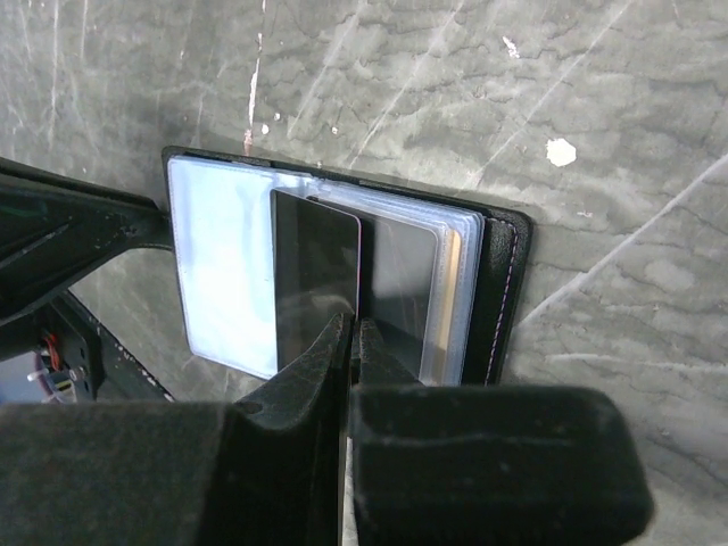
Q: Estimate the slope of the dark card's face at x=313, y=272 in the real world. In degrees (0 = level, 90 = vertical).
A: 1°
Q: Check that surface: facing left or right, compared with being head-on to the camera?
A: left
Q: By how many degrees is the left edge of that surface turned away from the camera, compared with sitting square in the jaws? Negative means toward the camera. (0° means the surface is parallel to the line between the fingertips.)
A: 37
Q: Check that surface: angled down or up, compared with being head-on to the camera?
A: down
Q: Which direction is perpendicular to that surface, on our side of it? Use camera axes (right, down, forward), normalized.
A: x=-0.61, y=0.28, z=-0.74
